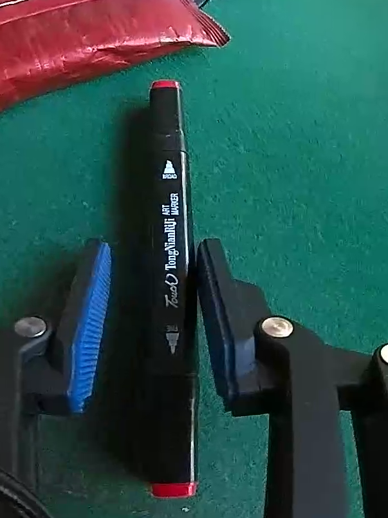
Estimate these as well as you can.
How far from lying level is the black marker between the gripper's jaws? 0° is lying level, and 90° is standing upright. 5 degrees.
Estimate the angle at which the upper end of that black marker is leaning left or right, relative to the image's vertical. 0 degrees.
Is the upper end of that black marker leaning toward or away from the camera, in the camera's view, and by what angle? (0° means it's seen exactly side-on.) Away by 14 degrees.
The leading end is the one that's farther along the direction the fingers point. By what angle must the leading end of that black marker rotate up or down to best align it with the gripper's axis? Turn it down by 45 degrees.
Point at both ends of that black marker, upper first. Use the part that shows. <167, 80> and <170, 497>
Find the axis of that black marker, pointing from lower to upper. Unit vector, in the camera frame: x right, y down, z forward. [-0.04, -0.97, 0.26]
